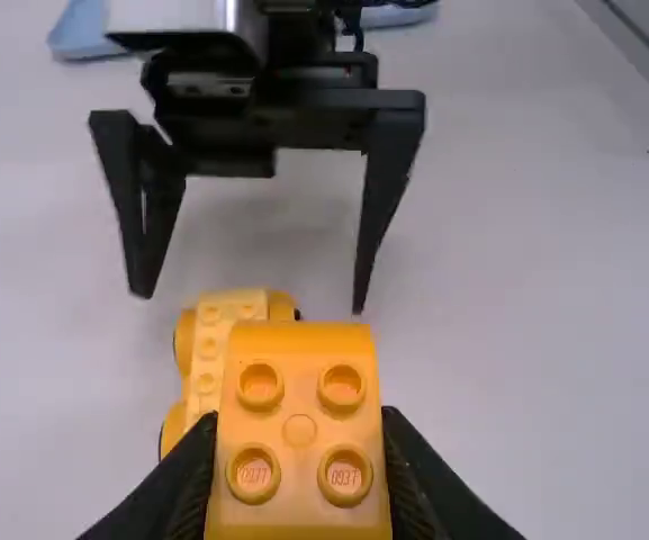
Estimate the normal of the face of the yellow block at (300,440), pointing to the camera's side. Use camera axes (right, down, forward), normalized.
[0.01, -0.61, -0.79]
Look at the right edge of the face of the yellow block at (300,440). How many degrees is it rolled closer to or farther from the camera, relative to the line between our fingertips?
closer to the camera by 2°
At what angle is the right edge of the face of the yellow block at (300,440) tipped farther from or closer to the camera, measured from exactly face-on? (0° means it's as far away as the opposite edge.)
closer to the camera by 2°
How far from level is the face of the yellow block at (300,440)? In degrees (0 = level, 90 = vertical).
3°
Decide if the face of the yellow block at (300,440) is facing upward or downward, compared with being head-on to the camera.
upward
